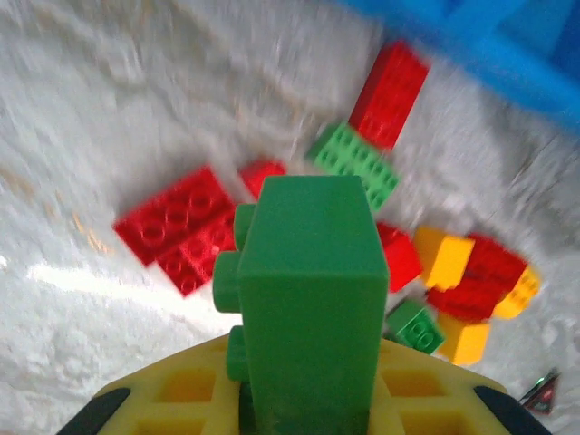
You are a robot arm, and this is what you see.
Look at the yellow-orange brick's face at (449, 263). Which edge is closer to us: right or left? Left
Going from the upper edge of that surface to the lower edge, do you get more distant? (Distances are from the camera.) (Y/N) Y
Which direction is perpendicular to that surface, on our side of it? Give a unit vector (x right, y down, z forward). [0.32, 0.27, -0.91]
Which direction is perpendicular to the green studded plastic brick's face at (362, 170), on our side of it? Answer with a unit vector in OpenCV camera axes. [0.33, 0.24, -0.91]
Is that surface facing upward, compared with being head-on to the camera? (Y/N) N
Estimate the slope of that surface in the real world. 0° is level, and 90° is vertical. 1 deg
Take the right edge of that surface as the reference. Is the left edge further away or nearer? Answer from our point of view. Nearer
